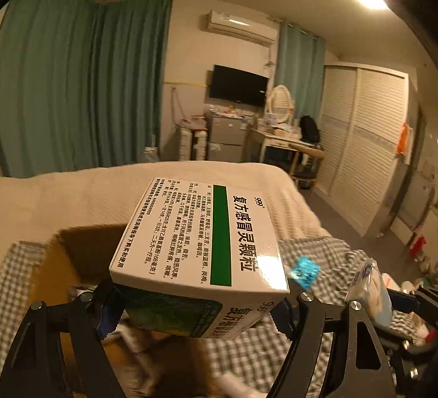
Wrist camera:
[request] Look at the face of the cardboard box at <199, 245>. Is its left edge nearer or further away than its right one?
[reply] Nearer
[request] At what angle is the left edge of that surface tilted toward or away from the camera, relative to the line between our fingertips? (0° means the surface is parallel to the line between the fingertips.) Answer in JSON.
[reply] {"direction": "toward", "degrees": 7}
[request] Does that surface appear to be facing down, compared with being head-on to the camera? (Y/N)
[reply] N
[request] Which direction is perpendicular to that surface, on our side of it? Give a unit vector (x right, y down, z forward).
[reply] x=0.21, y=-0.78, z=-0.59
